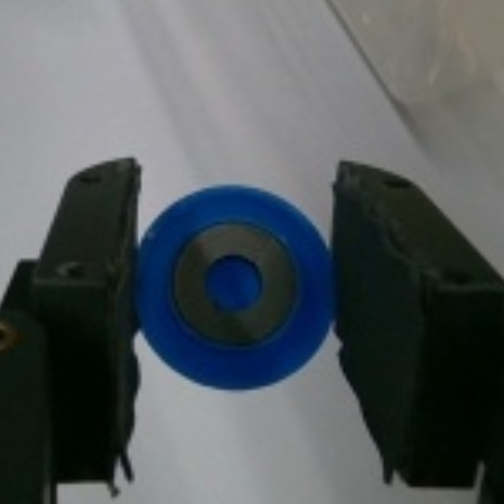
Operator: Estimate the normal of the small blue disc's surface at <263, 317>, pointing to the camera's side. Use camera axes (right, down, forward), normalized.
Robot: [0.06, 0.09, -0.99]
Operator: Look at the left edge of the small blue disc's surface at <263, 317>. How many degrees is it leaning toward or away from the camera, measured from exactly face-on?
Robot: toward by 4 degrees
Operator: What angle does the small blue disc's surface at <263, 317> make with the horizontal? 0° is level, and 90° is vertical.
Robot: 25 degrees
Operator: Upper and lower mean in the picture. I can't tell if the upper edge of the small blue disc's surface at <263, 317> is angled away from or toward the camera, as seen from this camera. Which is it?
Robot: toward
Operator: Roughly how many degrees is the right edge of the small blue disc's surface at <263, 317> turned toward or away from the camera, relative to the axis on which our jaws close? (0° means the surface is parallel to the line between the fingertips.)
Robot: toward by 4 degrees
